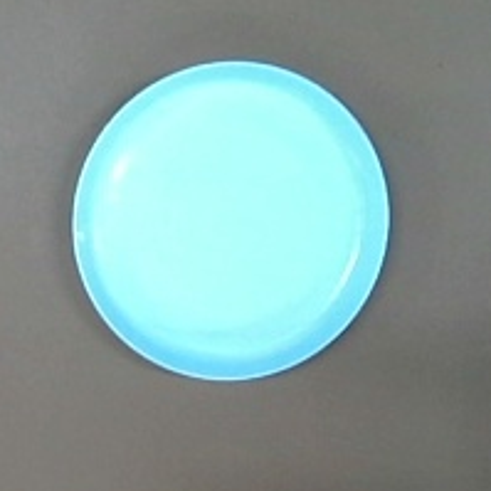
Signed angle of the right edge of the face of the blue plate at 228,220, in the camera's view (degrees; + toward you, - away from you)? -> -3
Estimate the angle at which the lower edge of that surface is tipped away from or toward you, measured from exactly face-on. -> Away by 1°.
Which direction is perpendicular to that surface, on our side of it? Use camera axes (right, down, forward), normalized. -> [0.08, 0.05, -1.00]
